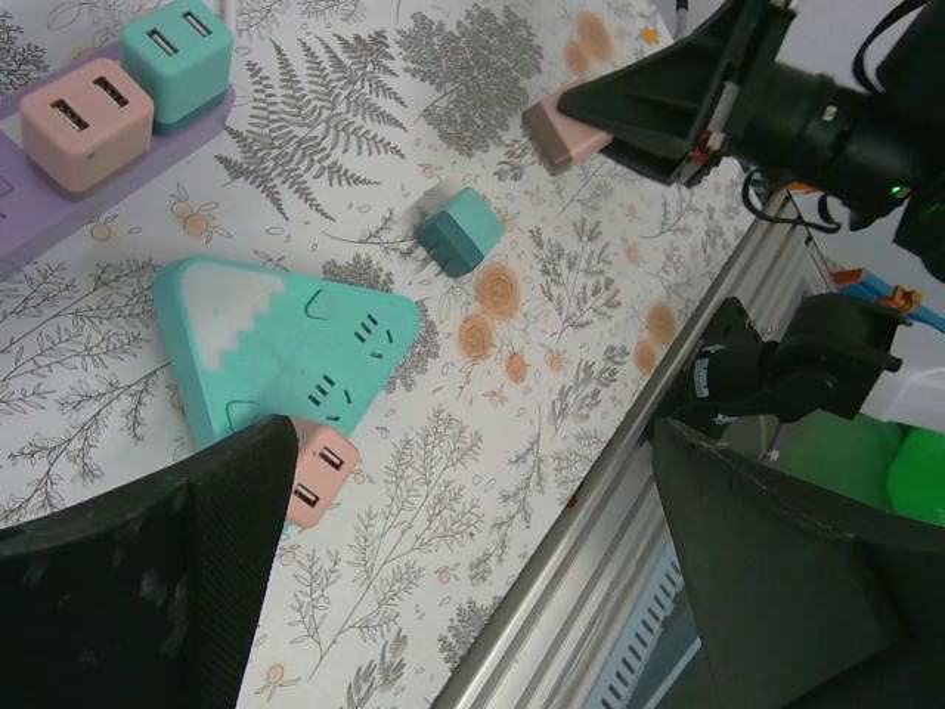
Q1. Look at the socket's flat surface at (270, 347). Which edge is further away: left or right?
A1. Right.

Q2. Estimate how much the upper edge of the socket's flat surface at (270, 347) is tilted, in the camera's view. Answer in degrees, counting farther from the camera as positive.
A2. 3

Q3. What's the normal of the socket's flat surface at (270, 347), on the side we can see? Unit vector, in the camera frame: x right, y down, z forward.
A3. (0.70, -0.04, -0.71)

